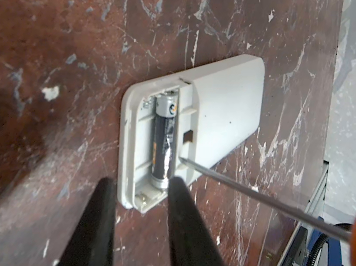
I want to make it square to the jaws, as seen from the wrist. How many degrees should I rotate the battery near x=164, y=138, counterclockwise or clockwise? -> turn it 3° counterclockwise
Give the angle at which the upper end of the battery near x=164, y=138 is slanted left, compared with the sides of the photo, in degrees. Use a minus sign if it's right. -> -3
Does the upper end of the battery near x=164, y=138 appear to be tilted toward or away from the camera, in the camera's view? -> toward
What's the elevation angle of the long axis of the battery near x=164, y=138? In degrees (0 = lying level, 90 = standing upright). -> 0°
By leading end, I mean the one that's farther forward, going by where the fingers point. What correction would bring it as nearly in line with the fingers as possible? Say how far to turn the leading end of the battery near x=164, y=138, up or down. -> turn it 70° down
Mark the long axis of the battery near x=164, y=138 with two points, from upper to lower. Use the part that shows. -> x=166, y=90 and x=161, y=190
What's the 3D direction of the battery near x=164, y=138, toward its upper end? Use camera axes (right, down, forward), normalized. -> [0.07, -0.90, -0.42]
